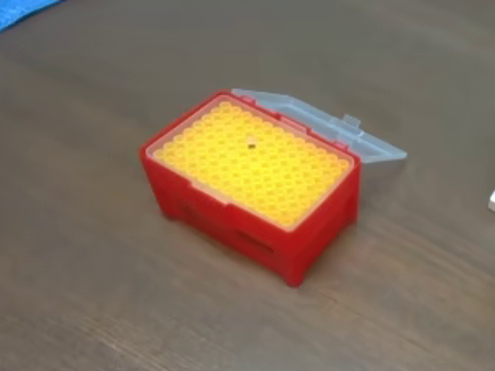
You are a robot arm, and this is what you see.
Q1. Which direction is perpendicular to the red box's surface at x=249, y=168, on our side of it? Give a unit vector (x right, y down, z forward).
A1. x=-0.08, y=-0.70, z=-0.71

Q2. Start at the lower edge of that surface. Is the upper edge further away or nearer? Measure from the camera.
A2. further away

